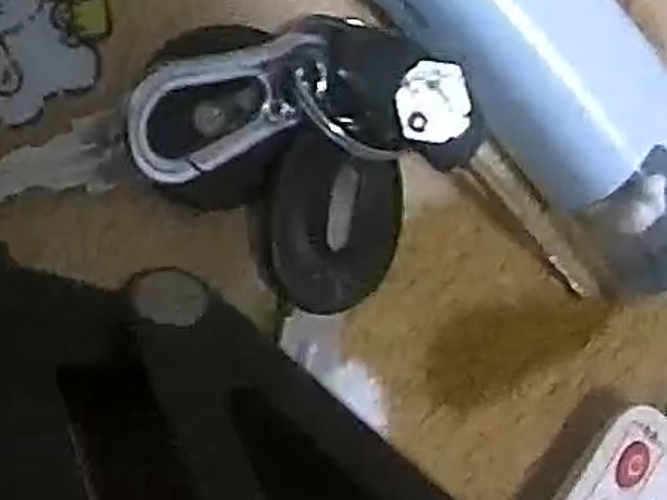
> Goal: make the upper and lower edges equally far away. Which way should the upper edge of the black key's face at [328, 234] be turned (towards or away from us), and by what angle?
Turn it towards us by 2 degrees.
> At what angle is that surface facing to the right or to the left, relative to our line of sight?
To the right by 30 degrees.
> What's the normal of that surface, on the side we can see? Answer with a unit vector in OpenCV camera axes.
[0.50, -0.01, -0.87]
